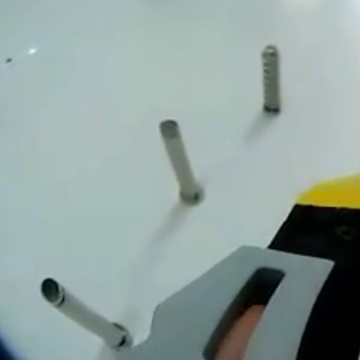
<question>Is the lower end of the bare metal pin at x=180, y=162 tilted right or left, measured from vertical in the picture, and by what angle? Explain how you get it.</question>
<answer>Ends: lower x=195, y=203; upper x=167, y=120
Result: right by 19°</answer>
